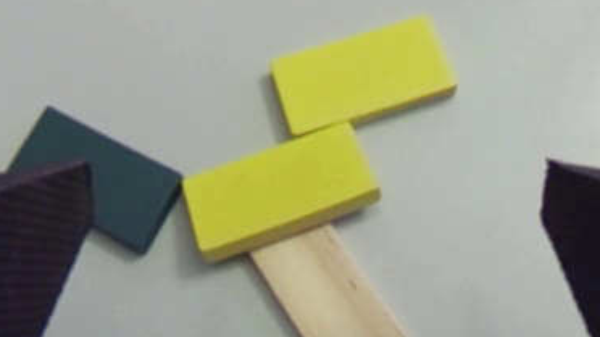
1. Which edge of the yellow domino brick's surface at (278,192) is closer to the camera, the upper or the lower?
lower
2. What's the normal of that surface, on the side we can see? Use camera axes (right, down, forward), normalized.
x=-0.14, y=-0.47, z=-0.87
